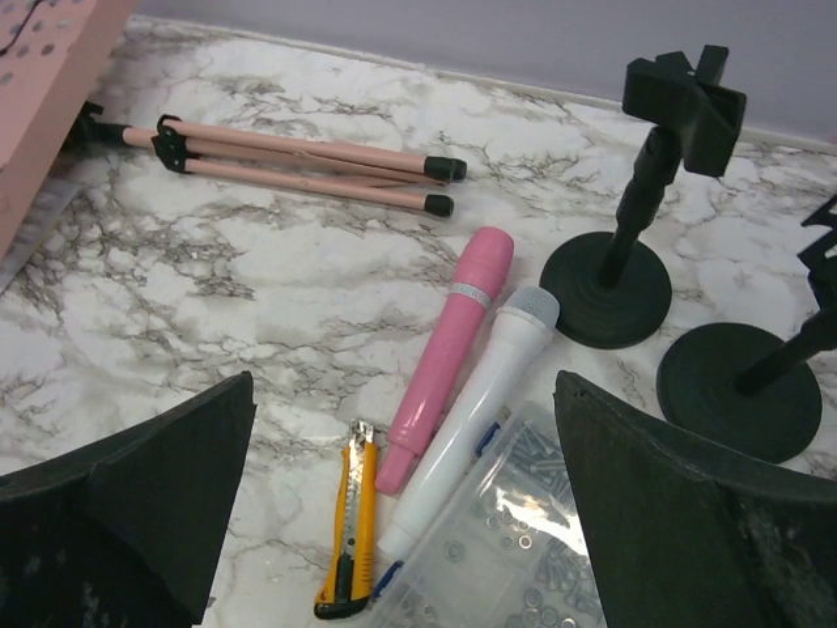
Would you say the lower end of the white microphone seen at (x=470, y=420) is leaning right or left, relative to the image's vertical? left
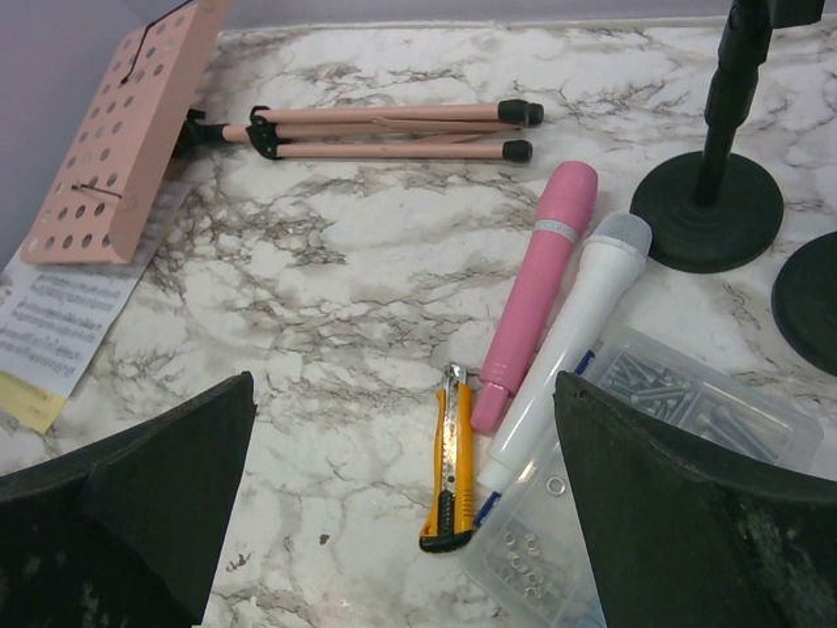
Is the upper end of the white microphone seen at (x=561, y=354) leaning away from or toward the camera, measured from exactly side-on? away
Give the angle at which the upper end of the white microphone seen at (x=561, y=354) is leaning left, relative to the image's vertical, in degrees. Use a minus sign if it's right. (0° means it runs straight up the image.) -29
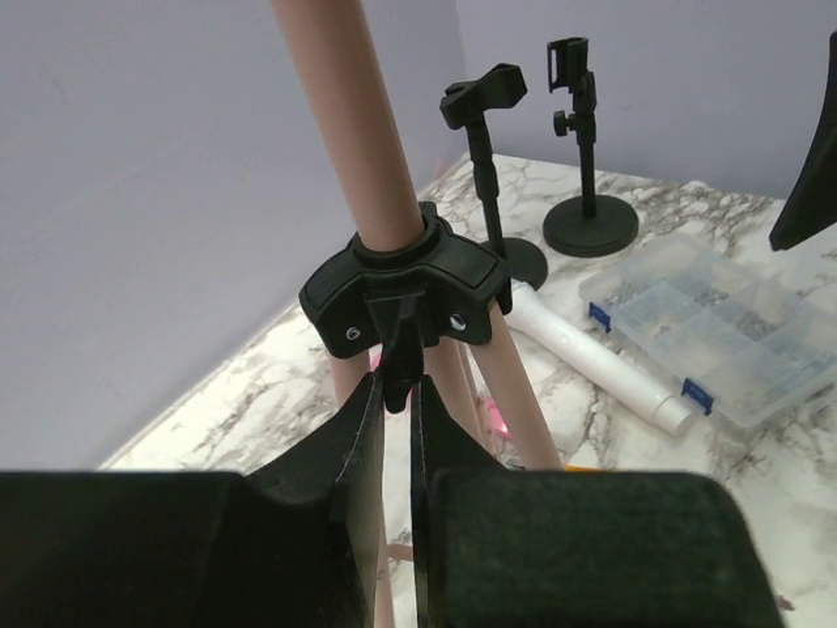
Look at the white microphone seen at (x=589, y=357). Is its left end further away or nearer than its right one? further away
